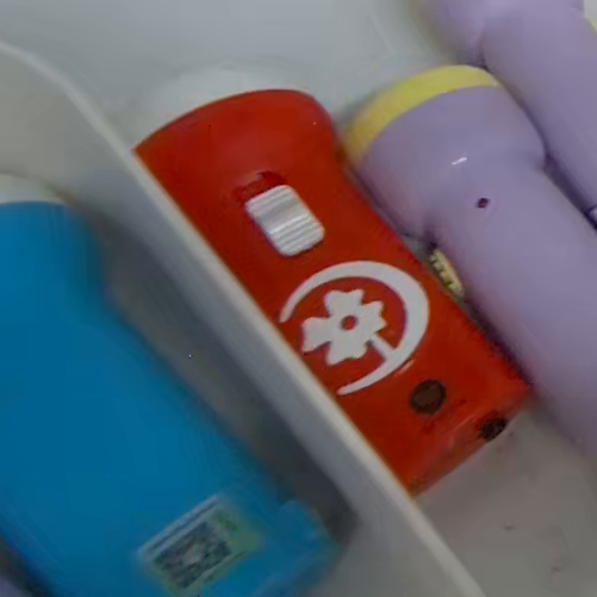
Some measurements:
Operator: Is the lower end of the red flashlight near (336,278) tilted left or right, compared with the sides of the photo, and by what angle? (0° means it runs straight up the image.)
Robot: 35° right
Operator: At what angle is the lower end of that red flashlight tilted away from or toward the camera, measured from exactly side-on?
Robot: 24° toward
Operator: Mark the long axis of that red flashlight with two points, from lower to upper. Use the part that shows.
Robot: (464,460) and (194,76)
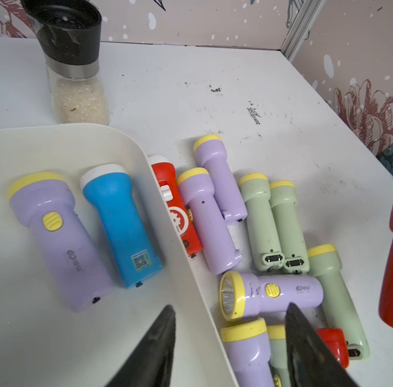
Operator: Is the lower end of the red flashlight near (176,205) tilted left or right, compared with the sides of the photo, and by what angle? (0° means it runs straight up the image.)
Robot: 21° right
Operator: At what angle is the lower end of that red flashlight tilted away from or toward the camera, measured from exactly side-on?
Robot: 16° toward
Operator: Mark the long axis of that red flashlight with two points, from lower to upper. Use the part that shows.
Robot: (195,255) and (157,154)
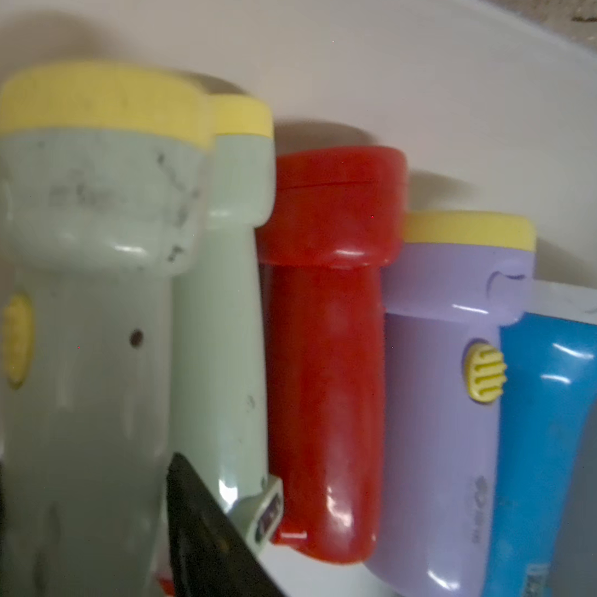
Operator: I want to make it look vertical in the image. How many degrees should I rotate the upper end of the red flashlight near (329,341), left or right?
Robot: Turn it 2° left
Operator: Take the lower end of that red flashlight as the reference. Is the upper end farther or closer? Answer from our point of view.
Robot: Closer
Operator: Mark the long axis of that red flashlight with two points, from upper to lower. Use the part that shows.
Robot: (335,147) and (321,562)
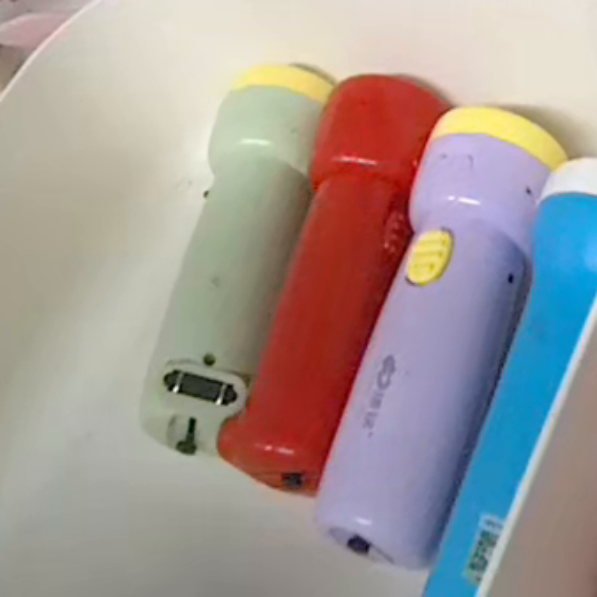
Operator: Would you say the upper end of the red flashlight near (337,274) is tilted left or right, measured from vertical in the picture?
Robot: Right
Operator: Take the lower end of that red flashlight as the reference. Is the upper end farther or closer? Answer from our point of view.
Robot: Farther
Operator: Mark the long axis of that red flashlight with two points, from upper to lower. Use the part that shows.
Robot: (392,74) and (278,487)
